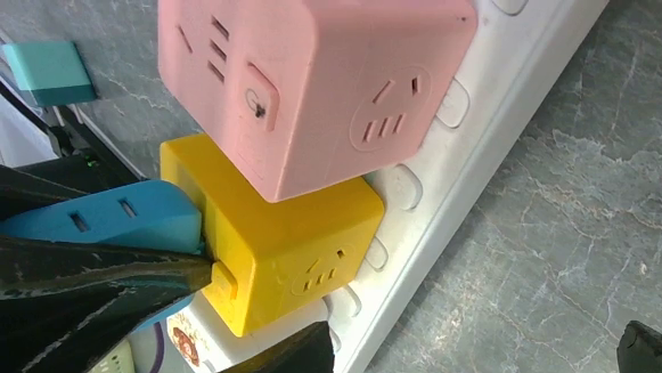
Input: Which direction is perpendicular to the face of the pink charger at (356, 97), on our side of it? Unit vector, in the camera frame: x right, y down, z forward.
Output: [0.57, 0.65, -0.50]
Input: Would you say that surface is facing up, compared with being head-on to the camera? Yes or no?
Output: no
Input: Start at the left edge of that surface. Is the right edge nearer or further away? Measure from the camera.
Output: further away
